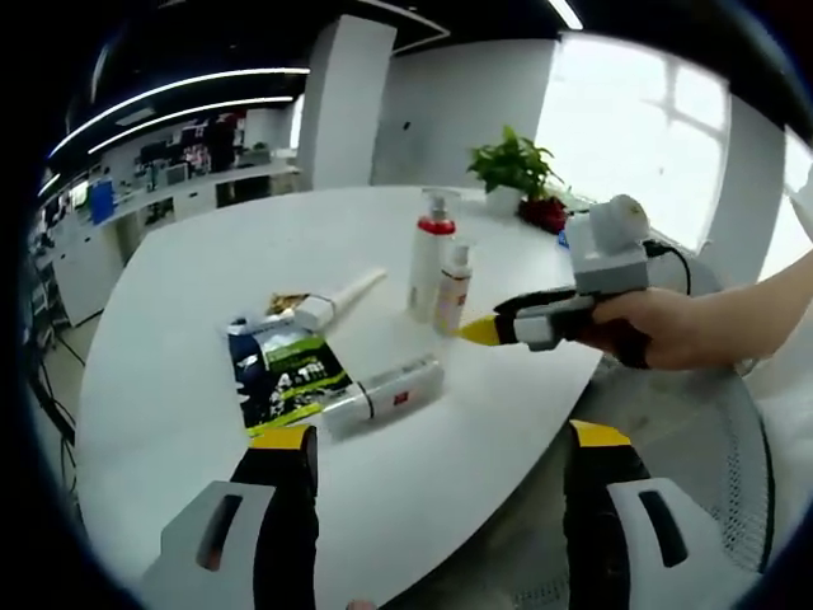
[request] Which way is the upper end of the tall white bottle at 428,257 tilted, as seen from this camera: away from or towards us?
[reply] towards
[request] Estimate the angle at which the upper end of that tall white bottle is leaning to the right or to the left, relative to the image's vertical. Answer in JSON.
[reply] {"direction": "right", "degrees": 11}
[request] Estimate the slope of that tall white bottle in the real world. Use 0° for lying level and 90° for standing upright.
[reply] 86°
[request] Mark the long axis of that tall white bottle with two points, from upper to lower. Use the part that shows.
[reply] 441,194 and 416,321
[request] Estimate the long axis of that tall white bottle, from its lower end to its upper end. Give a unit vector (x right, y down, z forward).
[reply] [0.14, -0.86, -0.49]
